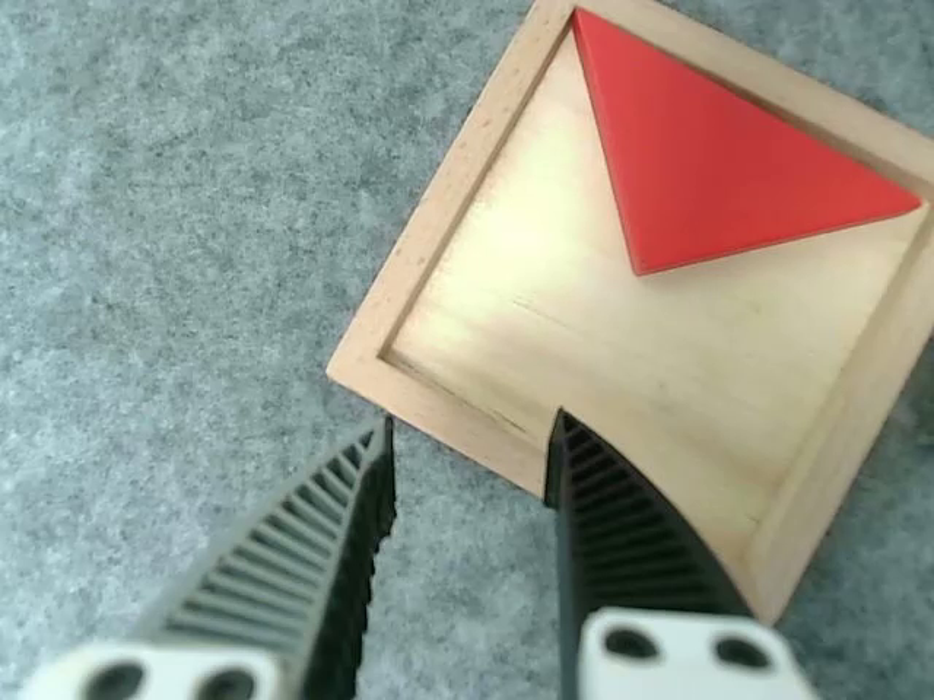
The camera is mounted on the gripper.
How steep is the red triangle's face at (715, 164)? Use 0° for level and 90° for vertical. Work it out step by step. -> Normal (right, down, forward): [-0.04, -0.09, -1.00]
Up: [-0.06, -0.07, -1.00]
Result: 1°
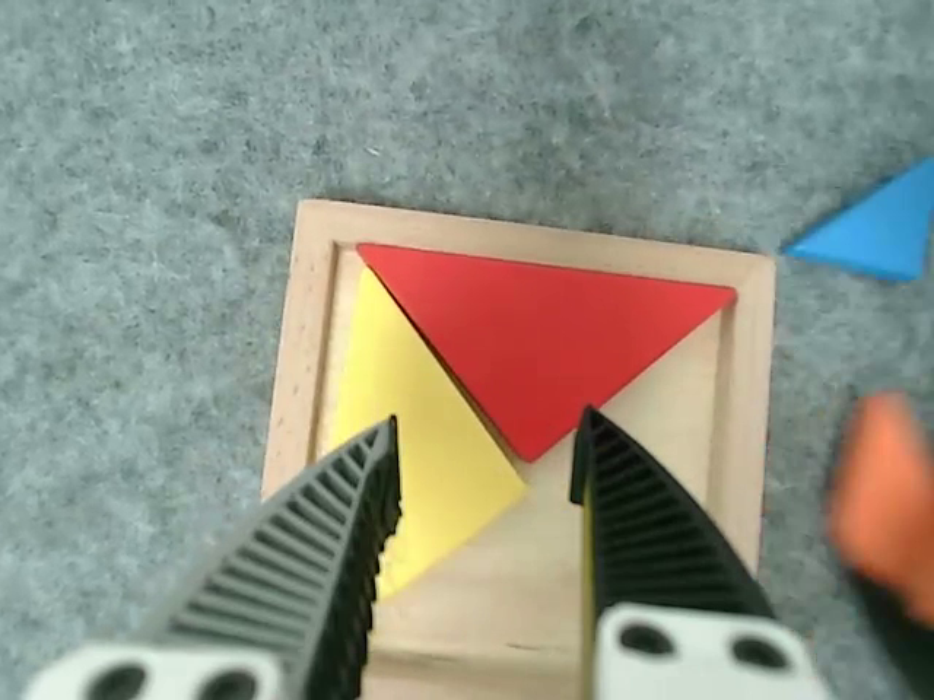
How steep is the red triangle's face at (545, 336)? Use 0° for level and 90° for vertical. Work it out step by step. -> Normal (right, down, forward): [0.06, -0.10, -0.99]
Up: [0.07, -0.08, -0.99]
Result: 1°
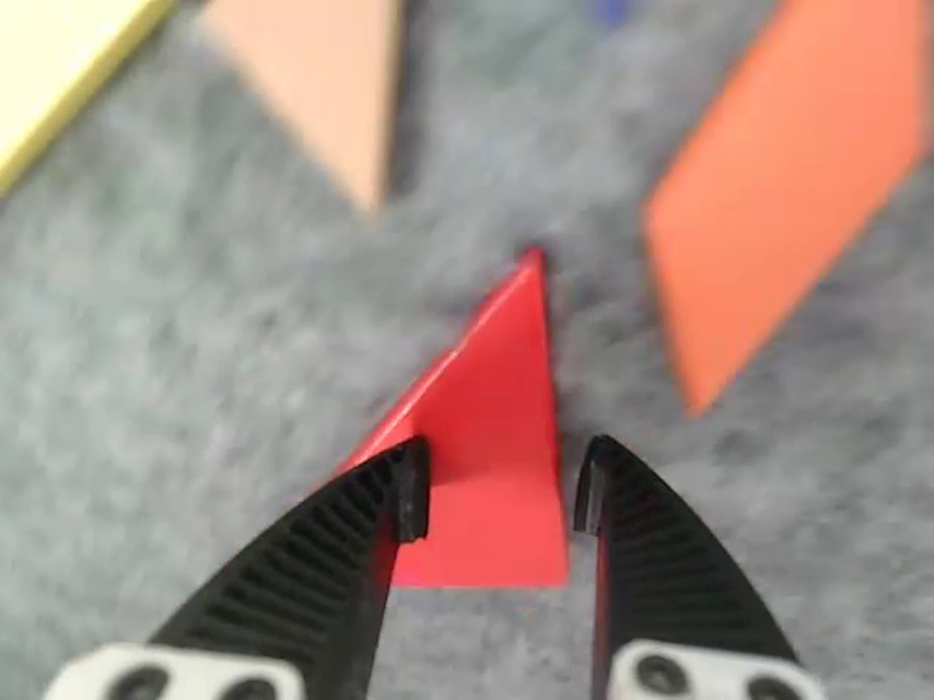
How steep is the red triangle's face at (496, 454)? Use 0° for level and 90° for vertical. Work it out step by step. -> Normal (right, down, forward): [-0.10, 0.52, -0.85]
Up: [-0.09, 0.52, -0.85]
Result: 0°
